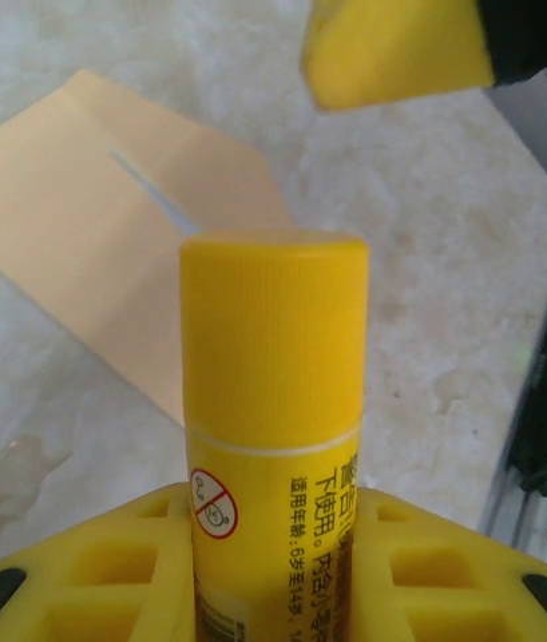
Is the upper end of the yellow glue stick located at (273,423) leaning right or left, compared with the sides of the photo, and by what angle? 1 degree left.
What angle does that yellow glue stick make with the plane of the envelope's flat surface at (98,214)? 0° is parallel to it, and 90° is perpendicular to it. 27 degrees.
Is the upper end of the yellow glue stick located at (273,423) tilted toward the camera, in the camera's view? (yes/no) Yes.
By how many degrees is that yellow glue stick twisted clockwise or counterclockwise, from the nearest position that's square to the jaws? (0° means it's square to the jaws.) 1 degree counterclockwise.
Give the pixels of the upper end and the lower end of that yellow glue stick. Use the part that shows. (271,231) and (276,641)
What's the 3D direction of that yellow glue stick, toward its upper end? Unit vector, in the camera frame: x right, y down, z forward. (-0.01, -0.97, -0.24)
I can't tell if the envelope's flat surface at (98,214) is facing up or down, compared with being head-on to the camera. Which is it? Up.
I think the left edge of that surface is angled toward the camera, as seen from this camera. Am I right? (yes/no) Yes.
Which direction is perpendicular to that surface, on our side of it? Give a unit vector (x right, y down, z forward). (0.53, -0.28, -0.80)
